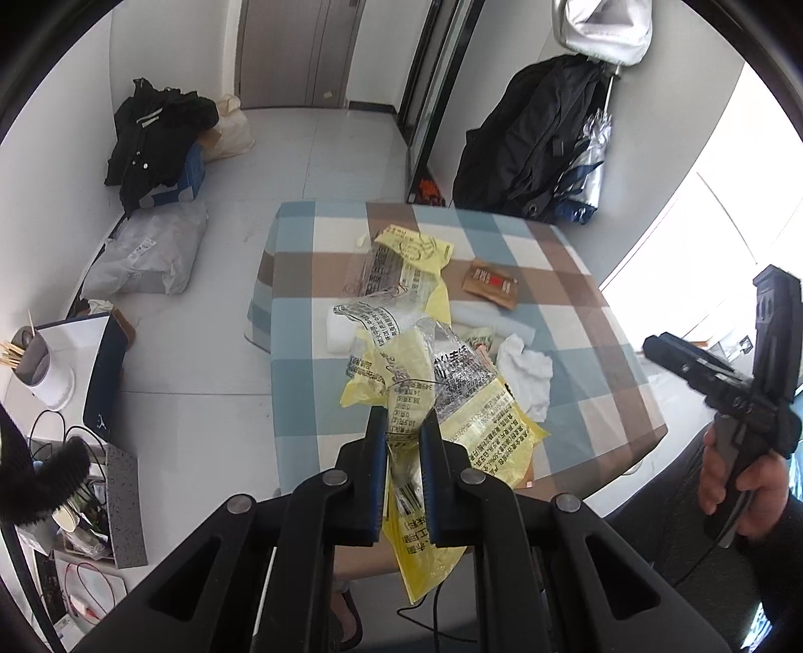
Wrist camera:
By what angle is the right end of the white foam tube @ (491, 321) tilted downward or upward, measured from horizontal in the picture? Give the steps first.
Ends: right (535, 334); left (448, 308)
Result: downward by 16 degrees

